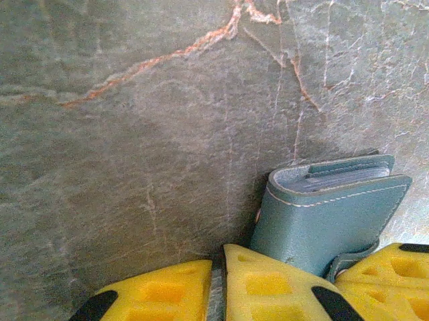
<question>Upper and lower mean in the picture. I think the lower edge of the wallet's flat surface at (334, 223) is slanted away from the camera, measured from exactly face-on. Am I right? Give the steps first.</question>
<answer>Normal (right, down, forward): x=0.46, y=0.44, z=-0.77
Result: Yes</answer>
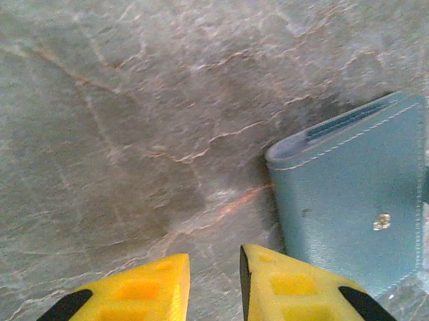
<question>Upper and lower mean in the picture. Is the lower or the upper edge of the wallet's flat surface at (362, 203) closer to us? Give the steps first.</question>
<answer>Normal (right, down, forward): x=0.33, y=0.34, z=-0.88
Result: The upper edge</answer>
